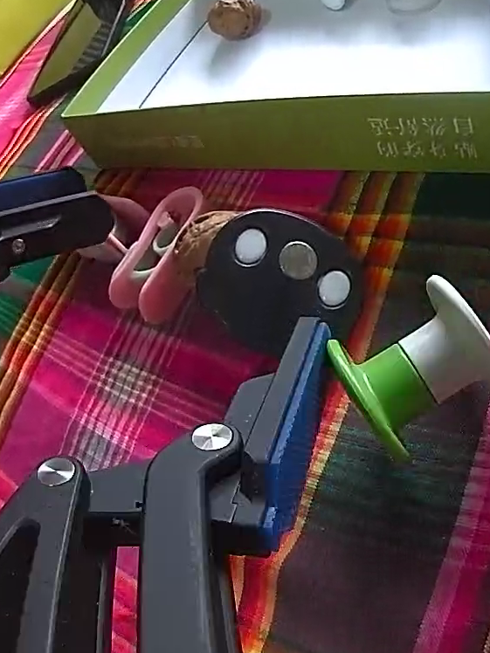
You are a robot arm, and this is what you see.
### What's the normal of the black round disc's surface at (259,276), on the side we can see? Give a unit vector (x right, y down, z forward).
(-0.11, -0.05, -0.99)

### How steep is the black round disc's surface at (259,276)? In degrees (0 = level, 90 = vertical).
33 degrees.

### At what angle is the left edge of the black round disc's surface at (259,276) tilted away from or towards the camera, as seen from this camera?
5 degrees away from the camera.

